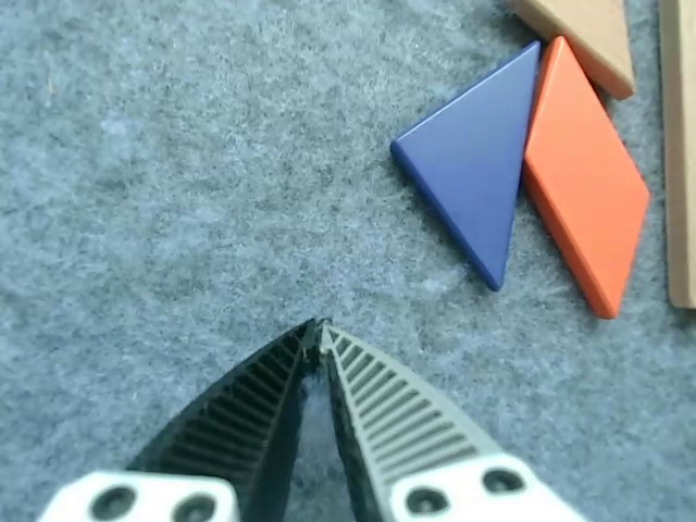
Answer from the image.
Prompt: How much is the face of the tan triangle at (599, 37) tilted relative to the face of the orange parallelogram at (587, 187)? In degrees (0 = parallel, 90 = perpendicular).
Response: 1°

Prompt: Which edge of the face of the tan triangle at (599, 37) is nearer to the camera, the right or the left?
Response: the left edge

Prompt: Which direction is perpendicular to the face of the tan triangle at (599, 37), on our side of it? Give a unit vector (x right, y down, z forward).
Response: x=0.09, y=-0.02, z=-1.00

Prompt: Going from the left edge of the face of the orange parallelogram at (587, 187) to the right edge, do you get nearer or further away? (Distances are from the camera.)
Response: further away

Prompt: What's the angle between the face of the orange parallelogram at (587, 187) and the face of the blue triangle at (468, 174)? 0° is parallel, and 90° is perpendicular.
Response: 2°

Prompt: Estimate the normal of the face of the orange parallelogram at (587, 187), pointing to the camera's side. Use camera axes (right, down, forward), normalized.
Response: x=0.07, y=-0.03, z=-1.00

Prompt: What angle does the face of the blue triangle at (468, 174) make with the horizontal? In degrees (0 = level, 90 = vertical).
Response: 3°

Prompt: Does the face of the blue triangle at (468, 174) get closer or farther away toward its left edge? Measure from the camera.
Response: closer

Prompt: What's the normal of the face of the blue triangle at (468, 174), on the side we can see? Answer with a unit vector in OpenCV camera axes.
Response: x=0.08, y=0.02, z=-1.00

